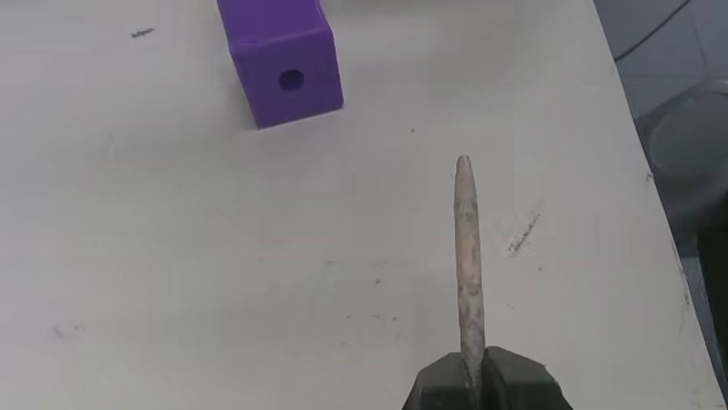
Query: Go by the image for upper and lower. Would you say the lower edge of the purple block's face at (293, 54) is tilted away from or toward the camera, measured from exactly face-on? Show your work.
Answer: Normal (right, down, forward): [0.27, 0.76, -0.60]
Result: away
